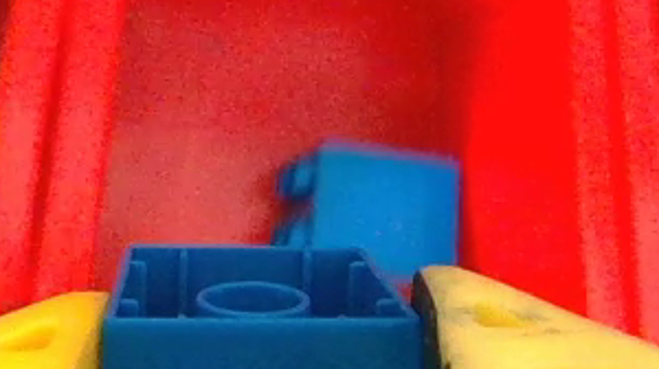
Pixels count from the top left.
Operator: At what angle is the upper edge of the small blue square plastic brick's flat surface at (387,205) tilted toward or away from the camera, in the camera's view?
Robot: 7 deg away from the camera.
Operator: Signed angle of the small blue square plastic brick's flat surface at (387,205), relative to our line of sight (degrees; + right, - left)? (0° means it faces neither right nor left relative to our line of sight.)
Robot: 19
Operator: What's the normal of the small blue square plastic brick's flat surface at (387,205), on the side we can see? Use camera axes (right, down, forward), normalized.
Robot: x=0.27, y=-0.14, z=-0.95
